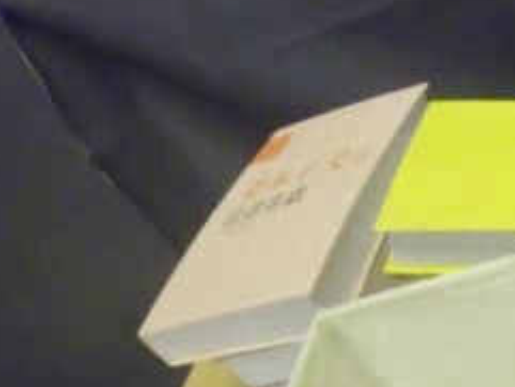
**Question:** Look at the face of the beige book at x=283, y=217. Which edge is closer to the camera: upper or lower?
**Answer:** Lower.

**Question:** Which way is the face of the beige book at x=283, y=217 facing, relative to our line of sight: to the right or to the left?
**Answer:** Left.

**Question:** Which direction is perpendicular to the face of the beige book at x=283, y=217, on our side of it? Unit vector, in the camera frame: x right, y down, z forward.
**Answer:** (-0.53, -0.76, -0.38)

